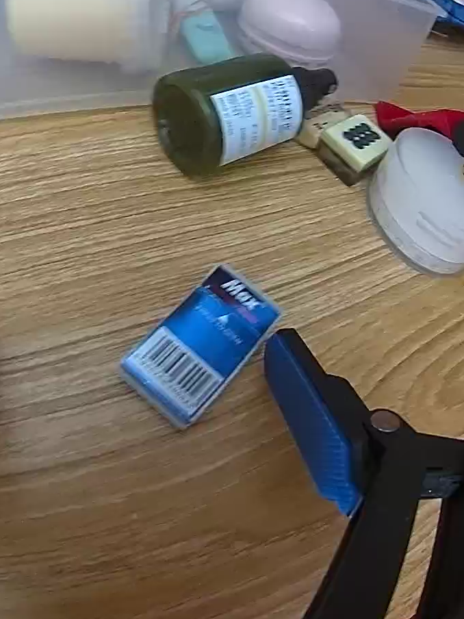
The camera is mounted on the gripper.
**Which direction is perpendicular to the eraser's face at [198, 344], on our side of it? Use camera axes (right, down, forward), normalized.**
x=0.27, y=-0.43, z=-0.86

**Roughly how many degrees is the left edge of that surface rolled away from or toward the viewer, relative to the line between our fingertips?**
toward by 3 degrees

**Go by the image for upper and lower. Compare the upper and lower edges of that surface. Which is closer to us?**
lower

